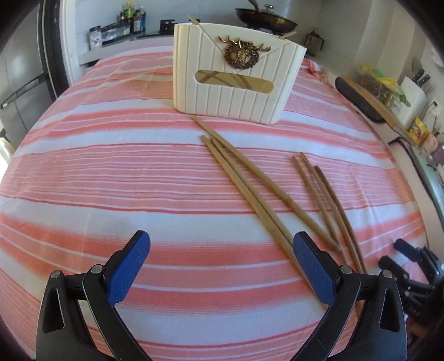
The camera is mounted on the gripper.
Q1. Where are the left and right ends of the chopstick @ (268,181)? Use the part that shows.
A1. (191,115) and (338,253)

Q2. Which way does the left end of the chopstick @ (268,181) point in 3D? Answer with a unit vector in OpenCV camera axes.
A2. (-0.66, -0.67, 0.35)

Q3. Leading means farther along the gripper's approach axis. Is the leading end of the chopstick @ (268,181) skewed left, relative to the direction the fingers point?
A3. yes

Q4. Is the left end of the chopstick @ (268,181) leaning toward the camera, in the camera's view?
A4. no

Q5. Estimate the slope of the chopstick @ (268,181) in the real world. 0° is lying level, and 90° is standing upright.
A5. 0°

